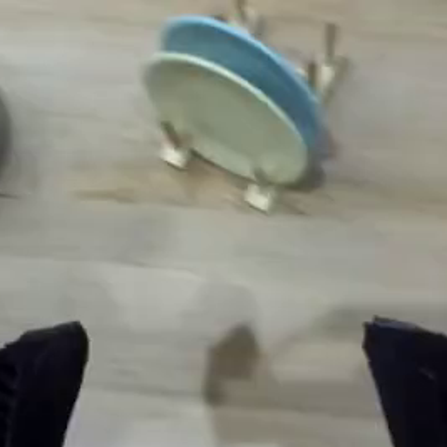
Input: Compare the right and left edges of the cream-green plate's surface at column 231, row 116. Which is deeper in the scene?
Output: Left.
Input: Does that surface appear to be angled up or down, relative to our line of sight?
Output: Down.
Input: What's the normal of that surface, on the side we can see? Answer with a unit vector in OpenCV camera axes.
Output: (-0.49, 0.82, -0.30)
